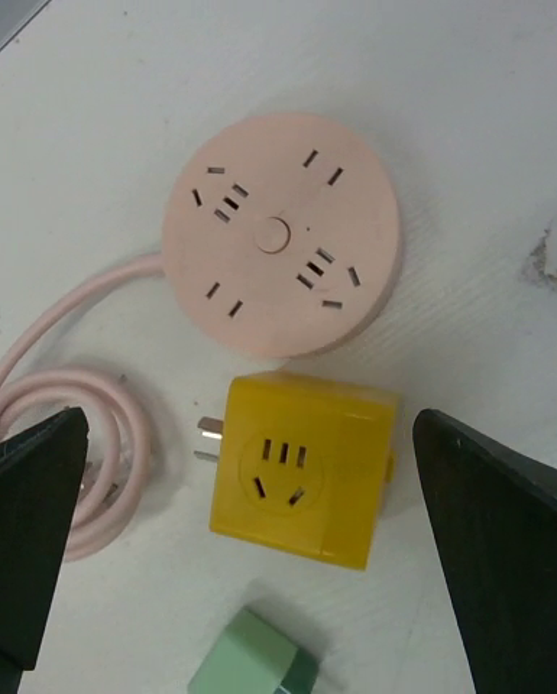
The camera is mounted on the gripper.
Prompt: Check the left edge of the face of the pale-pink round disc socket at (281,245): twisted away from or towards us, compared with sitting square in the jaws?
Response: away

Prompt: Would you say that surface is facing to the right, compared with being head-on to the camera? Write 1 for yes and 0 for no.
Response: 0

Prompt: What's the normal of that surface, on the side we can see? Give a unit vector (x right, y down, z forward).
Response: (-0.25, 0.01, -0.97)

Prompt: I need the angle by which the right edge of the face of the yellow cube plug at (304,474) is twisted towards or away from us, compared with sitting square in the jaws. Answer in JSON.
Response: {"direction": "towards", "degrees": 17}

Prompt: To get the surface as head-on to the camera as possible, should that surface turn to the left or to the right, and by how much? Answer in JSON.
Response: {"turn": "right", "degrees": 13}

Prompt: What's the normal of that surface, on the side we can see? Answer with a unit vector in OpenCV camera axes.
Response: (-0.26, 0.00, -0.97)

